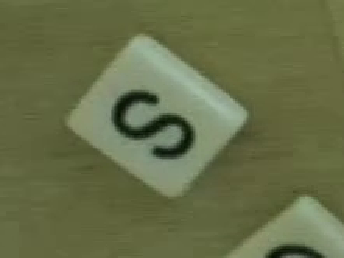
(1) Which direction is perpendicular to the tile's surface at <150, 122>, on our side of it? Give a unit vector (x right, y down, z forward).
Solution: (-0.37, 0.42, -0.83)
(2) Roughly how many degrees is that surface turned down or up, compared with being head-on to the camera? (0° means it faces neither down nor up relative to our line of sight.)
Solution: 27 degrees down
